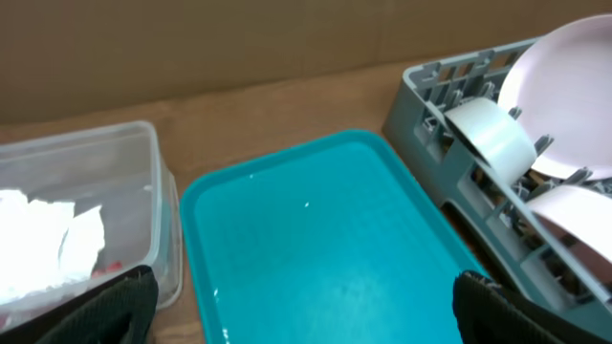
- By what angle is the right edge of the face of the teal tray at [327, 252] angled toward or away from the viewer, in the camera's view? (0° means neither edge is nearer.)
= away by 4 deg
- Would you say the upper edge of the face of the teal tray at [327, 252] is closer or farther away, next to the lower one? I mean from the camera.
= farther away
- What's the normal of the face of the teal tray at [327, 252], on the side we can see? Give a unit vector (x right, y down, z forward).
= [0.00, -0.59, -0.81]
